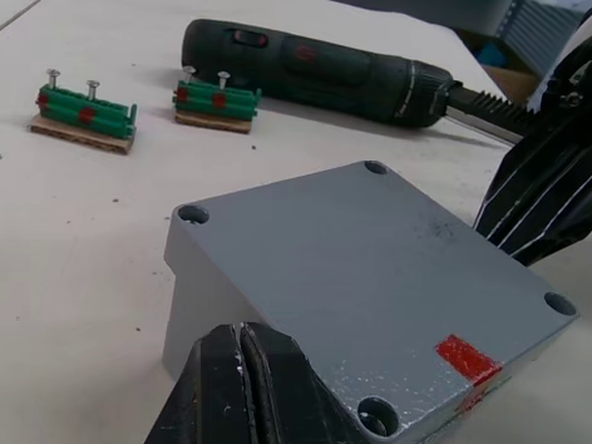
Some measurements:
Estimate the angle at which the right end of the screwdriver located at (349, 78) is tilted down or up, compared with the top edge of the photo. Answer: Down by 13°
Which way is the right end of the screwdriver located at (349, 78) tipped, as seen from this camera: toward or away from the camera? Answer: Away
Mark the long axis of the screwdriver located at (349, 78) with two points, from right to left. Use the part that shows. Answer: (533, 122) and (183, 40)
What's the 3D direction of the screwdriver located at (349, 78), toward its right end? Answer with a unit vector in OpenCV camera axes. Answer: (0.94, 0.20, 0.27)
